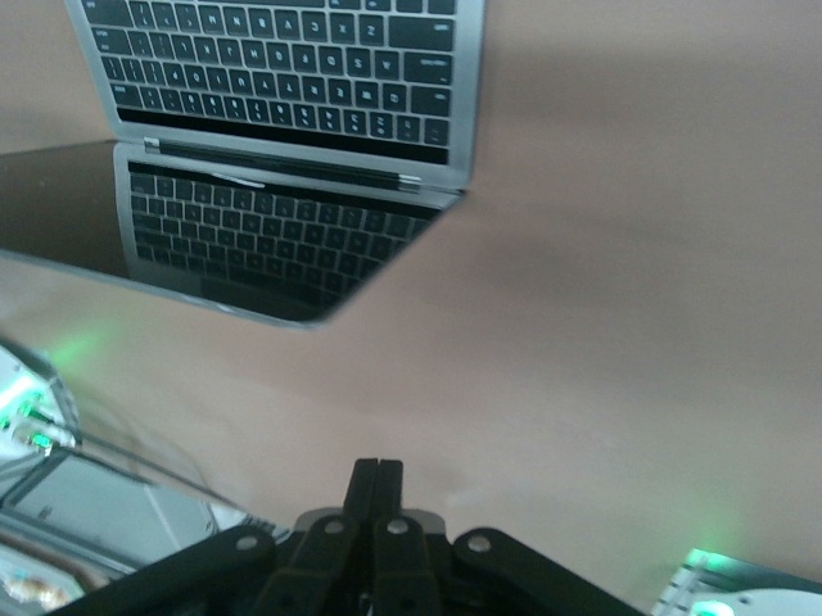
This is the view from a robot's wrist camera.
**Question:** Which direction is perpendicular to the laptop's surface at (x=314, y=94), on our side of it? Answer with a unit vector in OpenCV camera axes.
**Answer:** x=-0.33, y=0.57, z=-0.75

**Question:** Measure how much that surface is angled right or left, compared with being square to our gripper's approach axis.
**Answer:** left by 23°

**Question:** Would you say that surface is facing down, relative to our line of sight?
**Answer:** yes

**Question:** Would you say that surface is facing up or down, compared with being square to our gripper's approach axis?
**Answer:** down

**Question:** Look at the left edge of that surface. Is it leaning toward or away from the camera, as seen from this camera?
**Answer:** away from the camera

